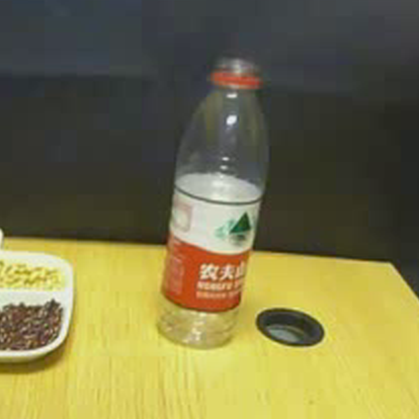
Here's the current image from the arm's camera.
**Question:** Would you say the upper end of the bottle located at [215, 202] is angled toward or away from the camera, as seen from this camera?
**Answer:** Toward the camera

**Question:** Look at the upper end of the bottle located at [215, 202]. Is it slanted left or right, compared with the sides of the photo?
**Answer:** Right

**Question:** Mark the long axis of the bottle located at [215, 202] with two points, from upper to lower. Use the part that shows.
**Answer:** [234, 58] and [192, 346]

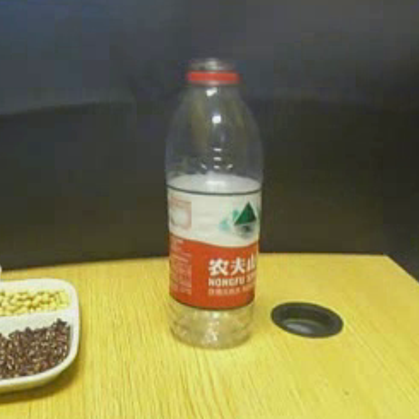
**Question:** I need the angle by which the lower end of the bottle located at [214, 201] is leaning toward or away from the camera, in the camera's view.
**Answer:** 7 deg away from the camera

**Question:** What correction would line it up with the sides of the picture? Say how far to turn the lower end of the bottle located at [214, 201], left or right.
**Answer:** Turn it 1 deg left

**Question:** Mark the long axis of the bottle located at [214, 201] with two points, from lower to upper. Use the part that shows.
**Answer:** [211, 346] and [208, 58]

